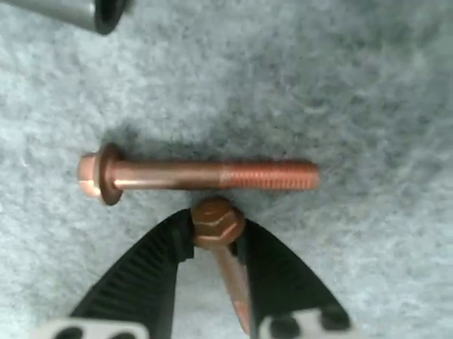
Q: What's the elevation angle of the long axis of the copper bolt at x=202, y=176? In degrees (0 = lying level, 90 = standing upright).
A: 5 degrees
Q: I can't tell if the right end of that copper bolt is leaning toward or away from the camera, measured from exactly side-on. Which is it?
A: toward
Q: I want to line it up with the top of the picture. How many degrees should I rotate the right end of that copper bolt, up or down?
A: 0 degrees
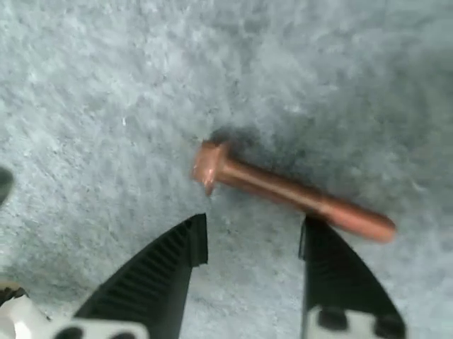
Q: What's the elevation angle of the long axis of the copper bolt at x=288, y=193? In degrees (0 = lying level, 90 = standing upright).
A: 4 degrees
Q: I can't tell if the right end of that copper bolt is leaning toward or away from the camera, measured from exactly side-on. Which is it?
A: away
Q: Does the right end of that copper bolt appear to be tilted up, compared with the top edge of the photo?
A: no
